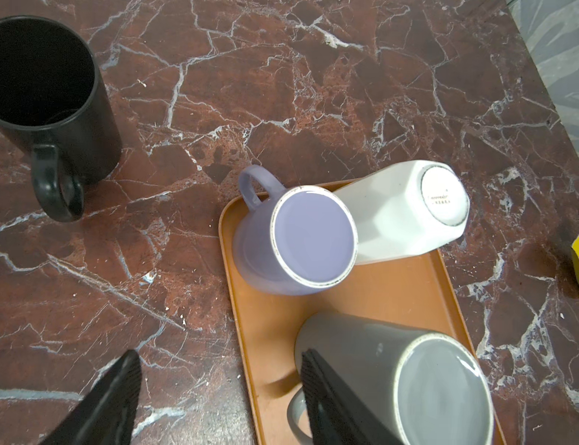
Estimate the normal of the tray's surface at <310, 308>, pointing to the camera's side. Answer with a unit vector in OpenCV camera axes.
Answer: [0.46, -0.22, -0.86]
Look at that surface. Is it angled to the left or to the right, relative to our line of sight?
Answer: right
